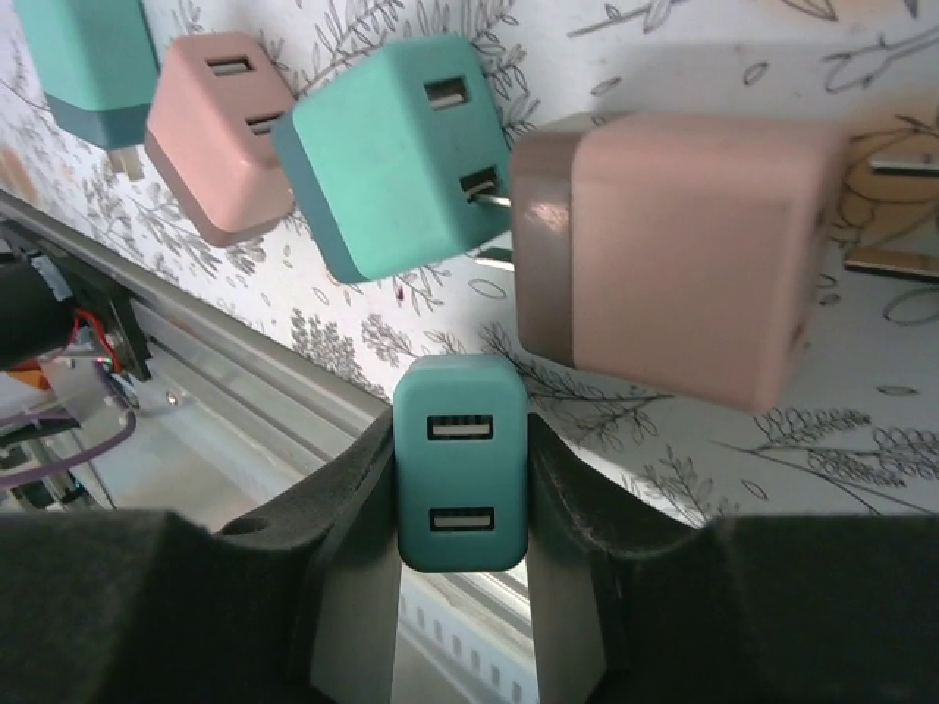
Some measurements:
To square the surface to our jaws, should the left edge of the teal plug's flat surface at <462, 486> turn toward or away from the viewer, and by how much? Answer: turn it toward the viewer by 1°
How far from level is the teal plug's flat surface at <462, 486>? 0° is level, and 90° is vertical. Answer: 49°
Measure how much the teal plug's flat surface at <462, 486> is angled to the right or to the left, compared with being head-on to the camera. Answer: left by 2°
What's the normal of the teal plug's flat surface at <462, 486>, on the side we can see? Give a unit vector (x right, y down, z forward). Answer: x=-0.02, y=0.04, z=-1.00
